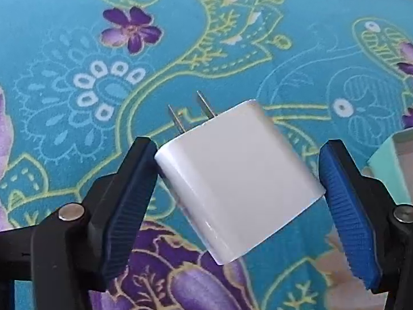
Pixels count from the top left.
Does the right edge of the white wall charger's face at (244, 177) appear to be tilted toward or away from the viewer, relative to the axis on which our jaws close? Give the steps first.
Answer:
Normal (right, down, forward): [0.10, -0.29, -0.95]
Line between the fingertips: [1.00, 0.01, -0.07]
Result: away
